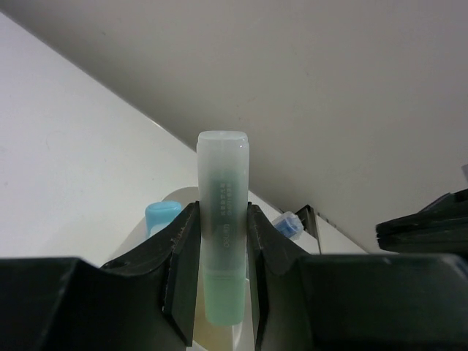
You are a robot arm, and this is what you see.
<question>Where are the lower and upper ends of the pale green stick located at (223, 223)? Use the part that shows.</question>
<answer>(220, 325) and (227, 131)</answer>
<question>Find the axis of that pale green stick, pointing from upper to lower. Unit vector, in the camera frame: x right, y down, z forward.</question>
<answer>(-0.04, 0.92, 0.38)</answer>
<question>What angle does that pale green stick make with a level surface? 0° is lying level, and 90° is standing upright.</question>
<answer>51°.</answer>
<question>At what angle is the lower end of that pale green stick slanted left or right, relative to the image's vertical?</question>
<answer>Left by 2°.</answer>
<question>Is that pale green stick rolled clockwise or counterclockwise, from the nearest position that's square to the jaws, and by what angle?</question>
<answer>Clockwise by 3°.</answer>
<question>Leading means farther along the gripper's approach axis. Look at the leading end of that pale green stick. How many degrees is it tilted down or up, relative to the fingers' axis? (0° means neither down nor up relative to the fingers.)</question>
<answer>Up by 62°.</answer>
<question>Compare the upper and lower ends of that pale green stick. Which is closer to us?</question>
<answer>The upper end.</answer>
